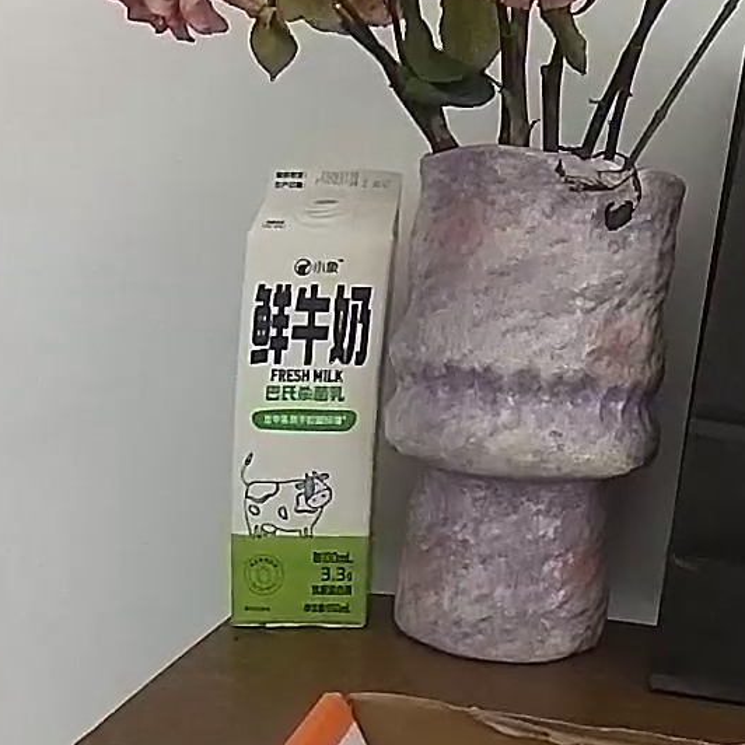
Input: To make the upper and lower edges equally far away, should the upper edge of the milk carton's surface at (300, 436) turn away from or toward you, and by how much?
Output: Turn it 8 deg away from me
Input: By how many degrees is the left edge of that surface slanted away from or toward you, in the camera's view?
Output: 7 deg away from me
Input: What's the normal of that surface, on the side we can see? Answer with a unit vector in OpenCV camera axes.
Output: x=-0.07, y=0.08, z=-0.99
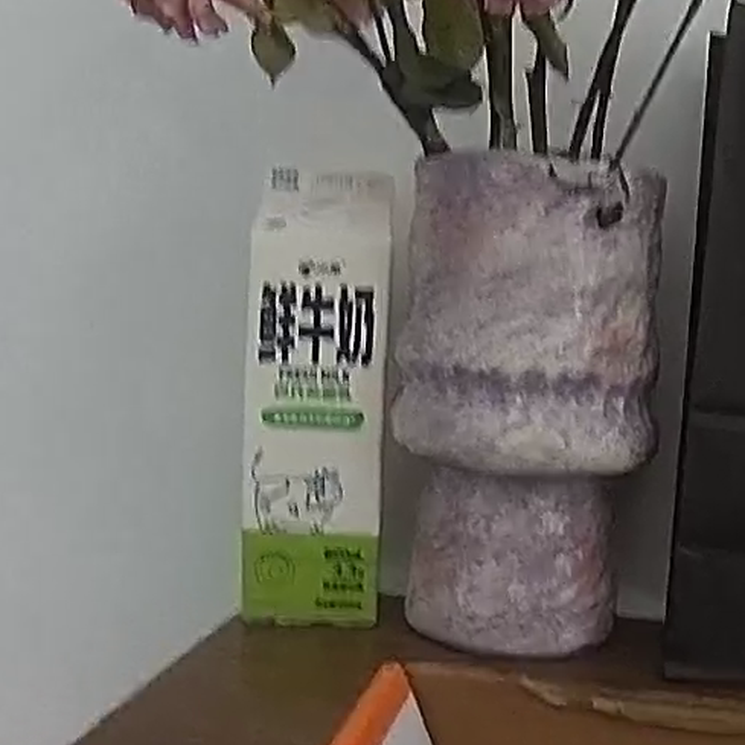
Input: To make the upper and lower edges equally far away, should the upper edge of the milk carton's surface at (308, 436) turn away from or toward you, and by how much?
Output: Turn it 8 deg away from me
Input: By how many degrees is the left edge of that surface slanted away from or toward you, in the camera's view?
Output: 5 deg away from me
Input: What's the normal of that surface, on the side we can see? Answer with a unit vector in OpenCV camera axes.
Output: x=-0.03, y=0.07, z=-1.00
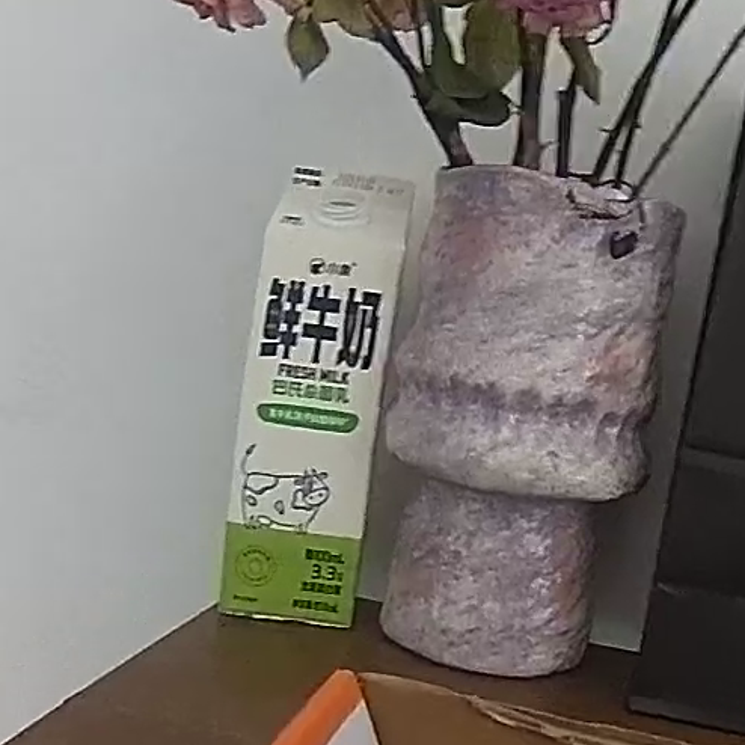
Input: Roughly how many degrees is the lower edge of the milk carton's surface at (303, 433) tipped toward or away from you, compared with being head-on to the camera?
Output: 7 deg away from me
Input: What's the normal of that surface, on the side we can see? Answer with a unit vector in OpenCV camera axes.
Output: x=-0.05, y=0.06, z=-1.00
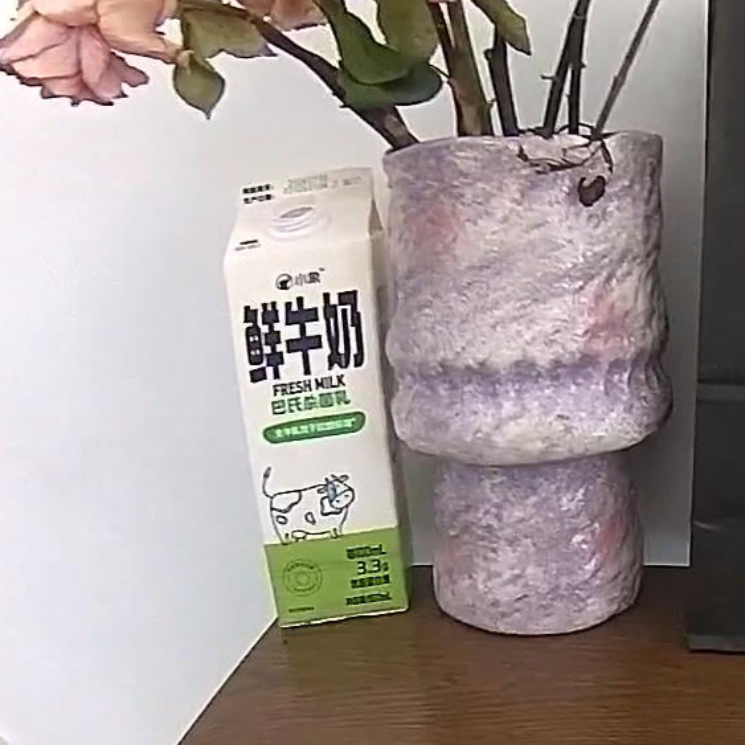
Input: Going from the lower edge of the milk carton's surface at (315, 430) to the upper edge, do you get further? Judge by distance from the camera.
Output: Nope
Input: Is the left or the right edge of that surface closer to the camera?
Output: The right edge
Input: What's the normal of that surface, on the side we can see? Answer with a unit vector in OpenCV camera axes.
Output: x=-0.10, y=0.19, z=-0.98
